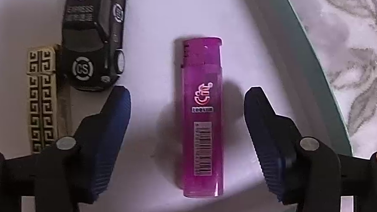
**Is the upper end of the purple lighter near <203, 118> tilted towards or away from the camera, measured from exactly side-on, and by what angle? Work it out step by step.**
Ends: upper <201, 37>; lower <203, 197>
Axis, lower to upper (right, down, forward): [-0.01, -1.00, 0.04]
Result: 0 degrees.

